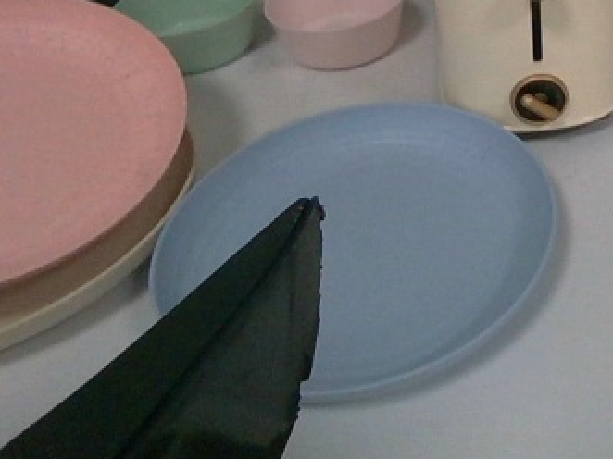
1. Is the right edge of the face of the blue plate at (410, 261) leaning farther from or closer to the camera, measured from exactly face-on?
Closer.
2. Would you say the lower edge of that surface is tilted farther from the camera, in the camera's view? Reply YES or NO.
NO
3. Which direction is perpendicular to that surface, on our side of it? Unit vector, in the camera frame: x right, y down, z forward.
[-0.22, -0.70, -0.68]
